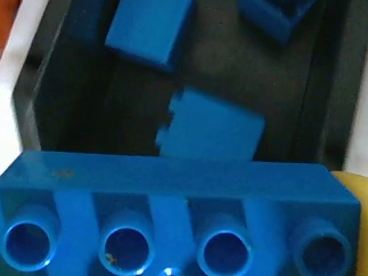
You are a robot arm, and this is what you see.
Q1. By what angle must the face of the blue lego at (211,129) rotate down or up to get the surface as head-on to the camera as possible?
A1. turn it 3 degrees down

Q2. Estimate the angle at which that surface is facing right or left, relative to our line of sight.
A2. 5 degrees left

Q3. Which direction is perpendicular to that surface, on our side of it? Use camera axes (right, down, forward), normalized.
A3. x=-0.15, y=-0.03, z=-0.99

